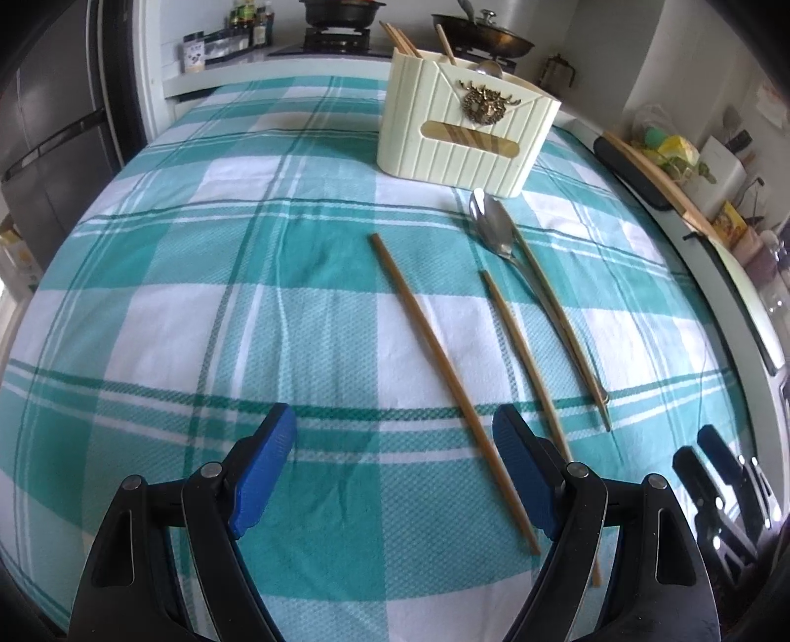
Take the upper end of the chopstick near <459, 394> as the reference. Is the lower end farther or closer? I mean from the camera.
Closer
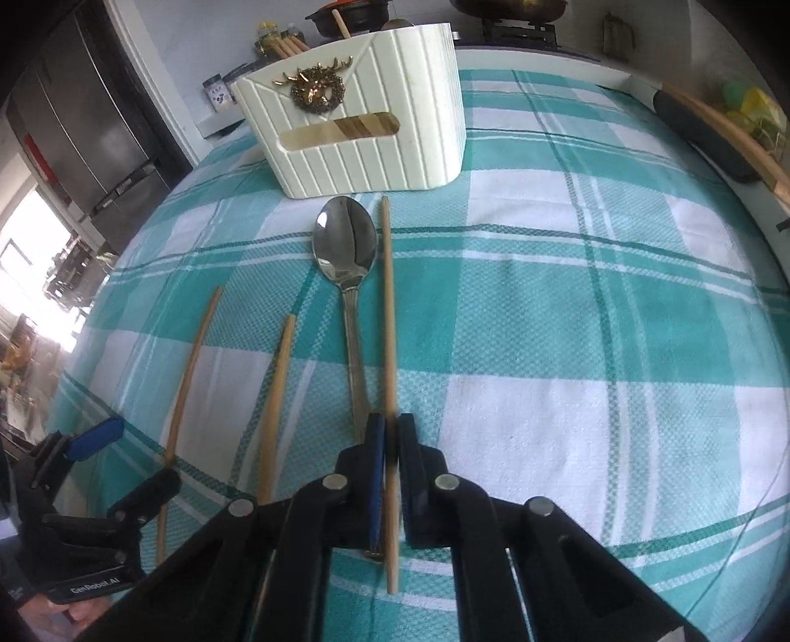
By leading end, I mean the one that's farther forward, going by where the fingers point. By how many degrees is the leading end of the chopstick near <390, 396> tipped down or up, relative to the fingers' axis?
45 deg up
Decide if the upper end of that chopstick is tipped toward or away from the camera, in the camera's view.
Away from the camera
